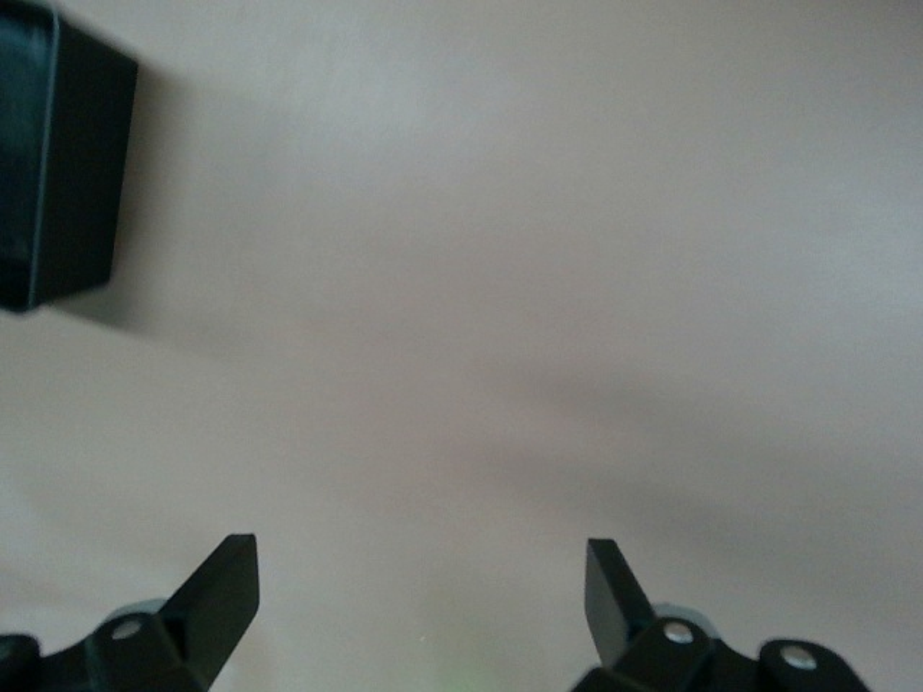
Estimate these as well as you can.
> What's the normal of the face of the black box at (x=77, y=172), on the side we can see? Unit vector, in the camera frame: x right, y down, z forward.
x=0.96, y=0.27, z=0.07
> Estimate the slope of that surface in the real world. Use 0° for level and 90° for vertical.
84 degrees
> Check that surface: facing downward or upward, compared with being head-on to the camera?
down
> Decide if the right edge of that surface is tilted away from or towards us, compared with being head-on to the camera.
away
